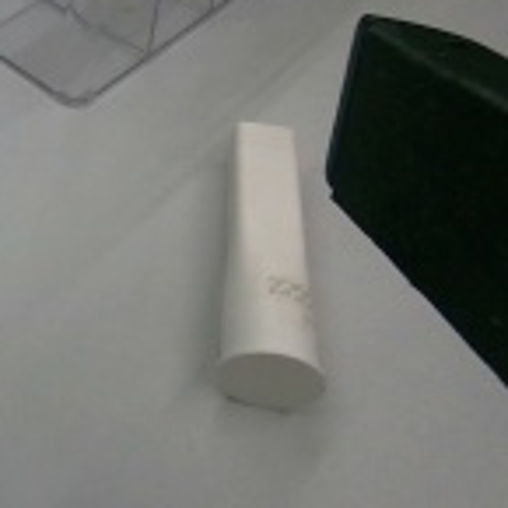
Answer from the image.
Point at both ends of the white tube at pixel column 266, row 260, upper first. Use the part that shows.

column 264, row 124 and column 267, row 405

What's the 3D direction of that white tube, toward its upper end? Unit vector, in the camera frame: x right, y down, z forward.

x=0.03, y=-0.78, z=0.63

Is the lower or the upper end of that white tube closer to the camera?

lower

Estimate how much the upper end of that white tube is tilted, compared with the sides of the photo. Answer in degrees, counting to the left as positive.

1

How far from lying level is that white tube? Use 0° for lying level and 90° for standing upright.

2°

